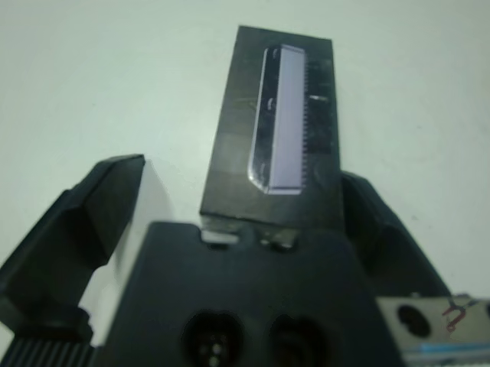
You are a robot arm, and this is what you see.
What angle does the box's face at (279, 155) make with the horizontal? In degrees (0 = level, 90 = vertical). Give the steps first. Normal (right, down, forward): (0.07, -0.39, -0.92)
Up: (0.10, -0.36, -0.93)
Result: 3 deg
